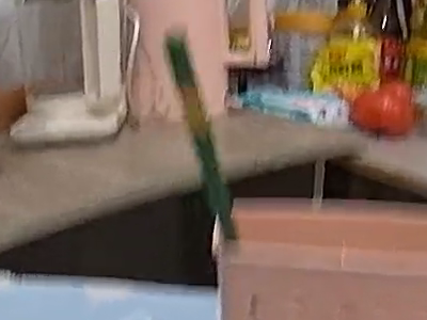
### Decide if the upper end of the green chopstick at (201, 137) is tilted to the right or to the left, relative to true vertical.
To the left.

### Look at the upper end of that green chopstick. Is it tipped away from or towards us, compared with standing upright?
Towards us.

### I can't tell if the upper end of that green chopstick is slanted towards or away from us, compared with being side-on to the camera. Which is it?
Towards us.

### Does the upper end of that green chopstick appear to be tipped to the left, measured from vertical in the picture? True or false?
True.

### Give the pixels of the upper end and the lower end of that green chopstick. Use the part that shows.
(172, 34) and (230, 241)

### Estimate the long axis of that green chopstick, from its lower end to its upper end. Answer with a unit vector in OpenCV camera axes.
(-0.21, -0.83, -0.52)

